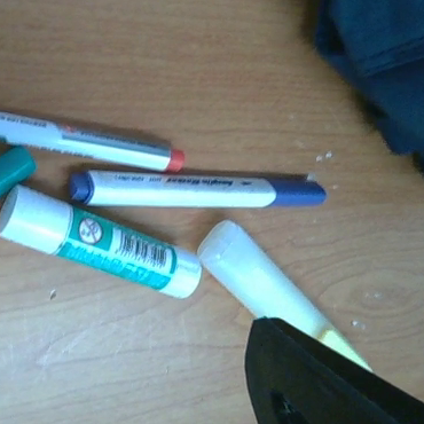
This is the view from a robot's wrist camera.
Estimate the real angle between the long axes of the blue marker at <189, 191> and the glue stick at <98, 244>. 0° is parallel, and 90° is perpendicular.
20 degrees
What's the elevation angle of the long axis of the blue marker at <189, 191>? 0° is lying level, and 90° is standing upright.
0 degrees
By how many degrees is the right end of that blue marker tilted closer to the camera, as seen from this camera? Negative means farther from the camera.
-36
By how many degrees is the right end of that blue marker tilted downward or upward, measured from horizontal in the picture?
down by 1 degree
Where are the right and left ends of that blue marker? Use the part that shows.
<326, 194> and <69, 189>
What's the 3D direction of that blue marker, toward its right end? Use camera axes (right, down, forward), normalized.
[0.81, 0.00, 0.59]
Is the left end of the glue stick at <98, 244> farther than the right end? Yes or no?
no
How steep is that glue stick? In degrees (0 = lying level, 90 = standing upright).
0 degrees
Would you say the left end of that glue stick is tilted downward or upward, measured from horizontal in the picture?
up
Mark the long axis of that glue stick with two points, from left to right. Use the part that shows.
<2, 209> and <199, 281>
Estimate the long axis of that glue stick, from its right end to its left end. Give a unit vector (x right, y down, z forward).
[-0.74, -0.33, -0.59]
